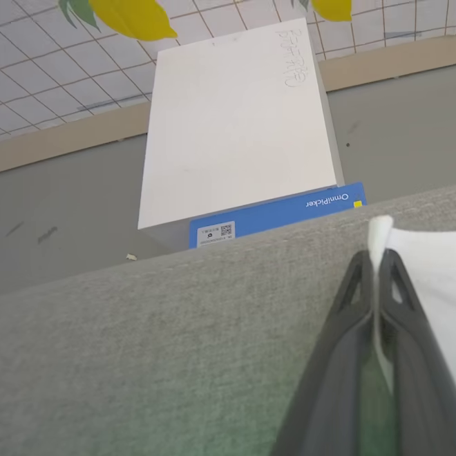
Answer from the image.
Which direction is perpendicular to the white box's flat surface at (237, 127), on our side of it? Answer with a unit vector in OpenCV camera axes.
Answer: x=-0.46, y=-0.40, z=-0.79
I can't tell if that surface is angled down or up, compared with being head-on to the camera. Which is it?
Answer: up
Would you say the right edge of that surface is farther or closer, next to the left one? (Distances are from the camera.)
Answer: closer
